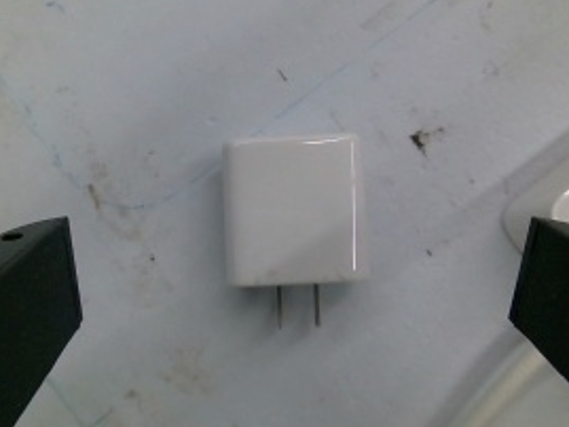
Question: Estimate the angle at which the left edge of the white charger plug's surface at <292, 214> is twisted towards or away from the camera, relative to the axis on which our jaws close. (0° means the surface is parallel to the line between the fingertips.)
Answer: Away by 2 deg

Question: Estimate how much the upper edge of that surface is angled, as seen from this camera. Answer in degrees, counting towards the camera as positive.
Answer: -6

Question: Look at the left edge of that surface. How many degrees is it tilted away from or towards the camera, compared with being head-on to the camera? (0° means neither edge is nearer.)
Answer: Towards by 3 deg

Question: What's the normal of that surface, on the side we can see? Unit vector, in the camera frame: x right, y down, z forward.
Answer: x=0.03, y=-0.11, z=-0.99

